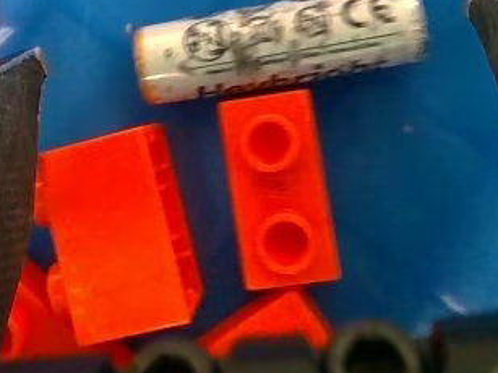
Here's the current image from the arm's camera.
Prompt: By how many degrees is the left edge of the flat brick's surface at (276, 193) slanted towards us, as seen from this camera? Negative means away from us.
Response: 5

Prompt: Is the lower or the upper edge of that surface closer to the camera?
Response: The upper edge.

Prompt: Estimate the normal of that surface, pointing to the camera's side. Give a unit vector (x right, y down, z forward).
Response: x=0.04, y=0.14, z=-0.99

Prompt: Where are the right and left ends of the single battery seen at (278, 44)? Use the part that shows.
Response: (426, 19) and (135, 68)

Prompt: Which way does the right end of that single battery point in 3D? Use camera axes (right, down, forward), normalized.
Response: x=0.99, y=-0.16, z=-0.03

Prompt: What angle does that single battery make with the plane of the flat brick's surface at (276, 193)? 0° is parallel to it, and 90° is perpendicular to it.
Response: 3°.

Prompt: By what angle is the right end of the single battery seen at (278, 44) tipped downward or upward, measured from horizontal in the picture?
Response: Upward by 10°.

